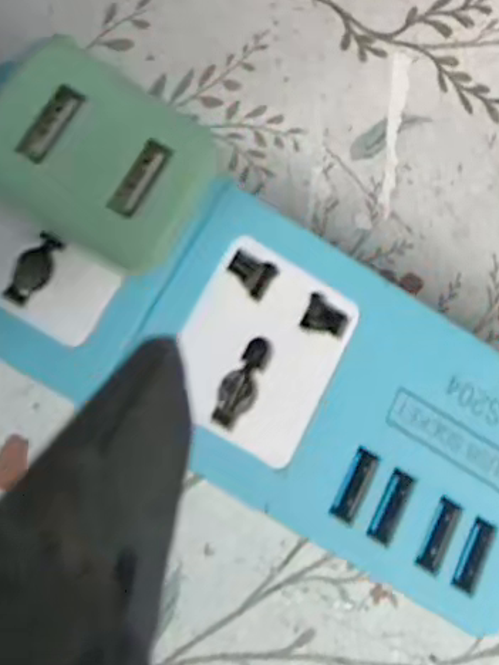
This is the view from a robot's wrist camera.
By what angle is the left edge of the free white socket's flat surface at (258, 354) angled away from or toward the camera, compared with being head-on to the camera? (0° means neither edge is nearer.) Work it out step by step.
Normal (right, down, forward): (0.13, 0.04, -0.99)
Result: 8 degrees toward
